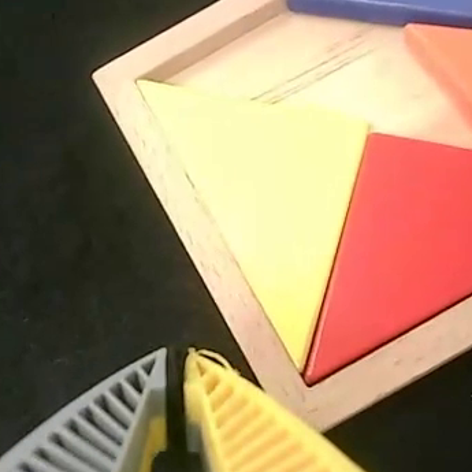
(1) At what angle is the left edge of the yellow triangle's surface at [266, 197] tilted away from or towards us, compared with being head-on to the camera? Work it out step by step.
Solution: Normal (right, down, forward): (-0.11, -0.34, -0.93)
Result: 4 degrees away
